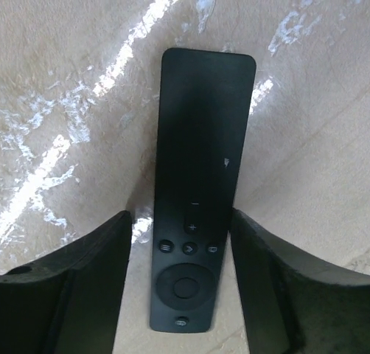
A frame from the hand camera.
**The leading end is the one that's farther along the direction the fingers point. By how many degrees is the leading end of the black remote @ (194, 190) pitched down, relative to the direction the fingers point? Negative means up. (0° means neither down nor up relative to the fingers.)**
-60

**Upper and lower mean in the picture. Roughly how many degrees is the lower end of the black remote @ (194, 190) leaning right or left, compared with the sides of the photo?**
Left by 6°.

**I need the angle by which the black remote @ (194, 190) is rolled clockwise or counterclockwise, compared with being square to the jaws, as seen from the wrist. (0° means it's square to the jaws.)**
Clockwise by 6°.

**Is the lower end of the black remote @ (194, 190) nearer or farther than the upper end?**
Farther.

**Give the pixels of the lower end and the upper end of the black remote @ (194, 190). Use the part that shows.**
(178, 333) and (210, 51)

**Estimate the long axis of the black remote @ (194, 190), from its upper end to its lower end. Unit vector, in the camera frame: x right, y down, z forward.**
x=-0.09, y=0.94, z=0.33

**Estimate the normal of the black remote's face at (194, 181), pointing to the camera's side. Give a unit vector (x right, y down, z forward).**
x=0.04, y=0.34, z=-0.94

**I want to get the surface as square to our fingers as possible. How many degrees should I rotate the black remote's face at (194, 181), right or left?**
Turn it left by 2°.

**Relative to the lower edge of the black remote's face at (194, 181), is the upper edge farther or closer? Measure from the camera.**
Closer.

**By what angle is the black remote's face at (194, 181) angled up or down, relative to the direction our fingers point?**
Up by 30°.

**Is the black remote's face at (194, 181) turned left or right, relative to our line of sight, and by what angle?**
Right by 4°.

